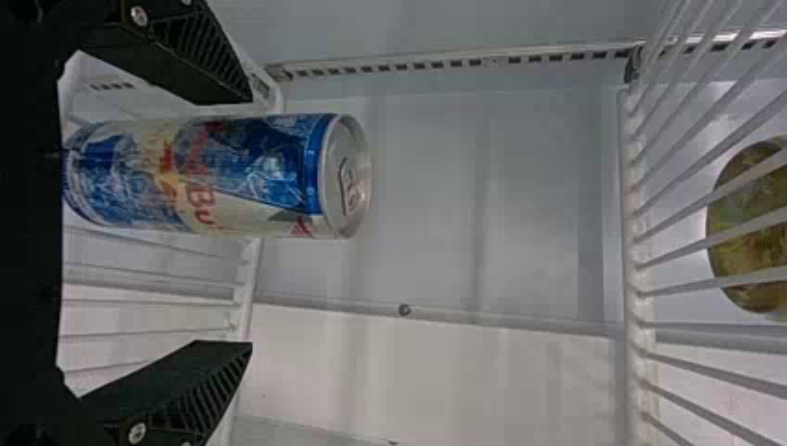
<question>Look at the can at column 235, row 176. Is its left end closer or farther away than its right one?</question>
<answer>farther away</answer>
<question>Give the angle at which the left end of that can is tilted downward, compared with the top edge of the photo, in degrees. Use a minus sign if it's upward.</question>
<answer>1</answer>
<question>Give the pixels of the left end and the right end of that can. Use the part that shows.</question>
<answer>column 62, row 178 and column 370, row 175</answer>
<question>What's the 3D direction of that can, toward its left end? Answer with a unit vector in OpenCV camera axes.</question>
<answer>x=-0.97, y=-0.02, z=0.24</answer>
